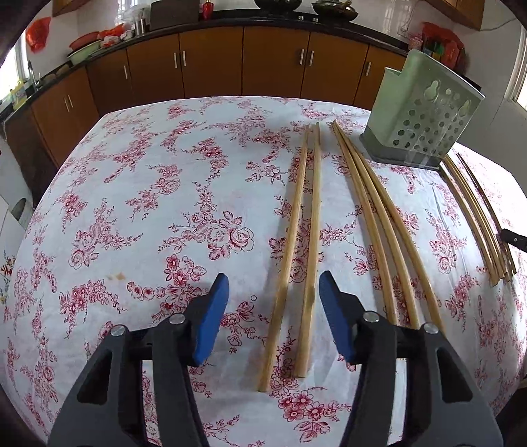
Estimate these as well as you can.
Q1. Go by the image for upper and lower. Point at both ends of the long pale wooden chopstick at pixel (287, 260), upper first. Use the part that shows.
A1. (308, 125) and (261, 391)

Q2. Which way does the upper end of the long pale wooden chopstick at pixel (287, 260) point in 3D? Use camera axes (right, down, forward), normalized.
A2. (0.21, -0.81, 0.55)

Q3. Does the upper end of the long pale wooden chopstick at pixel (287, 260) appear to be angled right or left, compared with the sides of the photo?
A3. right

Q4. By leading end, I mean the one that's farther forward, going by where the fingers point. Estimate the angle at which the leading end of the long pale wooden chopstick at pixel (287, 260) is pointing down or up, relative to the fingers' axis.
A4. 40 degrees up

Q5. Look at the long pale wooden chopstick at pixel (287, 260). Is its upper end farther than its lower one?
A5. yep

